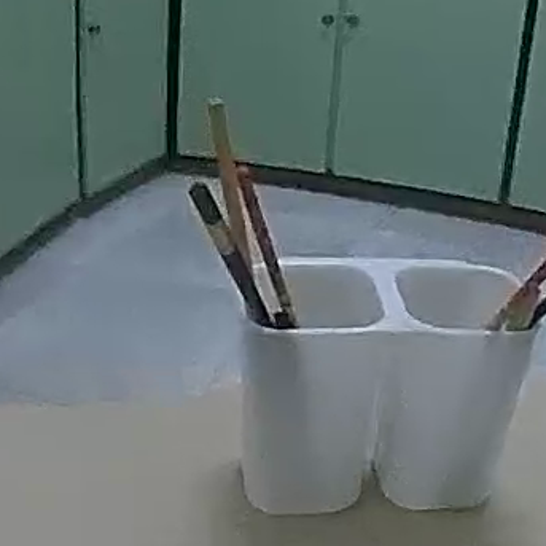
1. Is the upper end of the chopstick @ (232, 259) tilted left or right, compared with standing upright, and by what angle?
left by 20 degrees
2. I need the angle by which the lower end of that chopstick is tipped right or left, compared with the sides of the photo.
right by 26 degrees
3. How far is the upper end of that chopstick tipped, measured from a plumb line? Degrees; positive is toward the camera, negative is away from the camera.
25
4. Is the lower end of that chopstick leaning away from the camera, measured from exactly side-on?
yes
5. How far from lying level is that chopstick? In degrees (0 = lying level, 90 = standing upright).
59 degrees
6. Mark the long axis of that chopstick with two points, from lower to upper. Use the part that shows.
(271, 337) and (193, 181)
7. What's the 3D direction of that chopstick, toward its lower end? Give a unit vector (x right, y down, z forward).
x=0.28, y=0.62, z=0.73
